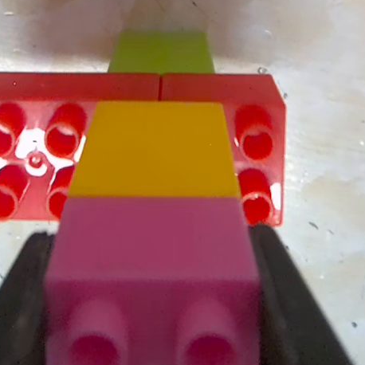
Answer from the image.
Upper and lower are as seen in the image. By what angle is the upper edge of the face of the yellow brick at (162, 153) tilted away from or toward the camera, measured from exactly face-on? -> 61 deg away
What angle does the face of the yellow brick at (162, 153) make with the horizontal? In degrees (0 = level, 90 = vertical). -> 89 deg
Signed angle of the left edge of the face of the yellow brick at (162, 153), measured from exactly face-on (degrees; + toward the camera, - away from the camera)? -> -2
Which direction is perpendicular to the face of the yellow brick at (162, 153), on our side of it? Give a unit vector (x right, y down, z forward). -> x=-0.01, y=-0.85, z=-0.52
